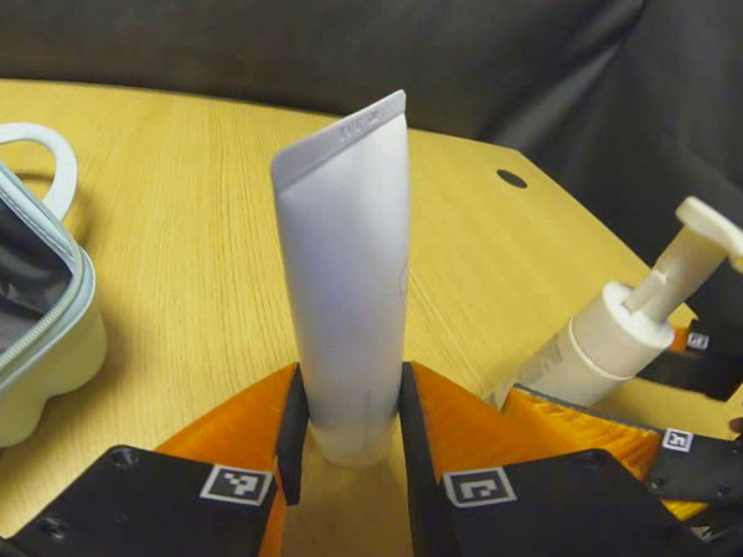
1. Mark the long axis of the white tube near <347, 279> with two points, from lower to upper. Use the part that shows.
<356, 466> and <342, 90>
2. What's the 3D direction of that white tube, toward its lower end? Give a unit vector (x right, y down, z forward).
(0.00, 0.83, 0.56)
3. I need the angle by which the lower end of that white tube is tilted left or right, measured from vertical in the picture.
right by 2 degrees
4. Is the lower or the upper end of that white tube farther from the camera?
lower
